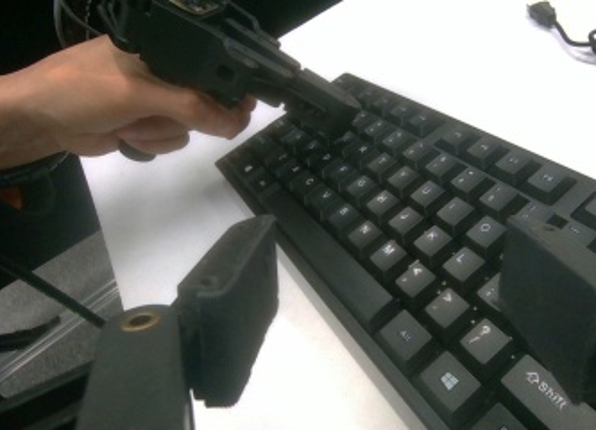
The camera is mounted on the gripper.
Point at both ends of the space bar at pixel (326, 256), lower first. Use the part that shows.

(384, 321) and (268, 192)

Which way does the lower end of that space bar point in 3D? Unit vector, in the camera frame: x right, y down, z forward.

(0.44, 0.48, -0.76)

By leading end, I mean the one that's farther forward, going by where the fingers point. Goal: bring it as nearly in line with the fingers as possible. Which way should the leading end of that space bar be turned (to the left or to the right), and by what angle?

Turn it to the right by 34°

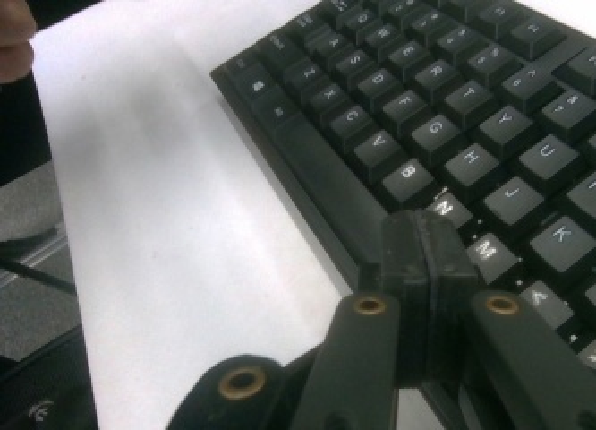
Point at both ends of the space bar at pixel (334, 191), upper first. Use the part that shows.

(285, 121) and (381, 258)

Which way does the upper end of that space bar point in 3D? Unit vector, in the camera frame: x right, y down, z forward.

(-0.39, -0.67, 0.63)

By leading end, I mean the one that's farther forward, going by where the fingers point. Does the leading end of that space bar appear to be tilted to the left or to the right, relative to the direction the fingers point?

To the left

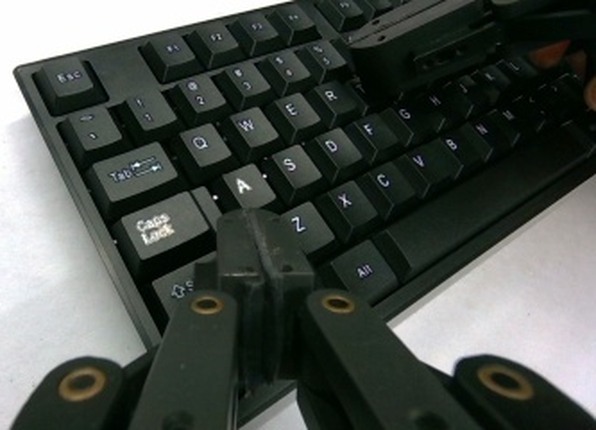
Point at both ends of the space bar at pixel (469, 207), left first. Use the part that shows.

(386, 262) and (574, 139)

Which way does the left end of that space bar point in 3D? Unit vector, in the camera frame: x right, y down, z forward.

(-0.75, 0.39, -0.54)

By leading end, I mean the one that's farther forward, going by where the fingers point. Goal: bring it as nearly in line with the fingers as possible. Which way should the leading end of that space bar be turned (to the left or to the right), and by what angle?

Turn it to the left by 60°

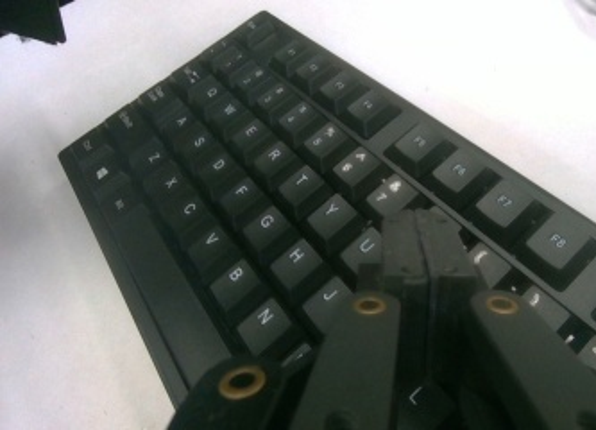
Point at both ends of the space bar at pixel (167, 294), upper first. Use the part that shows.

(123, 212) and (210, 373)

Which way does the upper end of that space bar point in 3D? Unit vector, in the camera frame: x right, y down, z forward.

(-0.53, -0.59, 0.61)

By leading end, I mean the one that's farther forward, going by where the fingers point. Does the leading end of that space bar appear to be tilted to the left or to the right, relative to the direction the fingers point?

To the left

